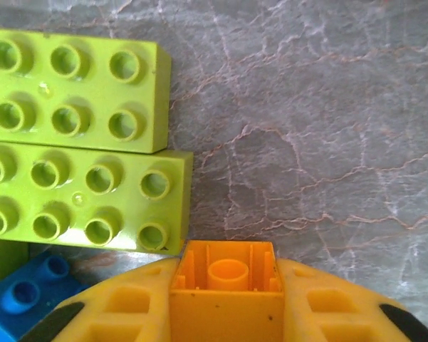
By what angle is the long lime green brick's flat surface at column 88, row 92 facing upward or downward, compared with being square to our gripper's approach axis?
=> up by 16°
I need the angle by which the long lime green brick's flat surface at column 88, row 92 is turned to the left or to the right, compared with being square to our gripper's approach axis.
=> 0°
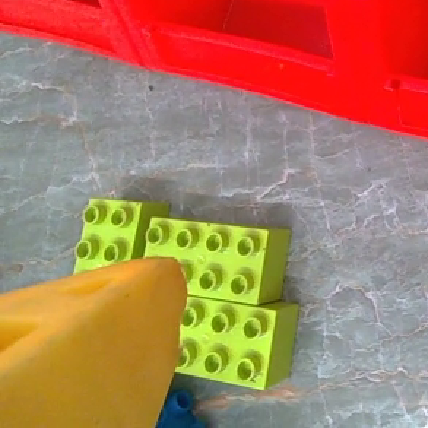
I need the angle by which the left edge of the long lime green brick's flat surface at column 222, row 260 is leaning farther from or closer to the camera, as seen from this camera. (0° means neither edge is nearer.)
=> farther by 36°
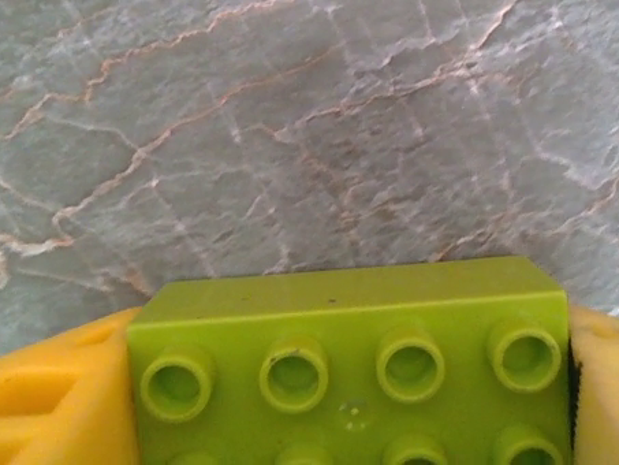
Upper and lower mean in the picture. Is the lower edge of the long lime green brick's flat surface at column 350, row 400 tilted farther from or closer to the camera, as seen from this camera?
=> farther
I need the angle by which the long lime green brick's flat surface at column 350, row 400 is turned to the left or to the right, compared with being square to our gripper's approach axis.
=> right by 2°
